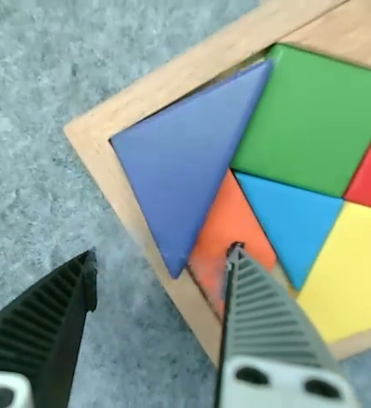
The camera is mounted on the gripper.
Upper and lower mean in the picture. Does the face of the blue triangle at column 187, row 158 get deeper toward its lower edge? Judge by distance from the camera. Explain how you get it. Normal (right, down, forward): (0.06, 0.32, -0.95)
Result: yes
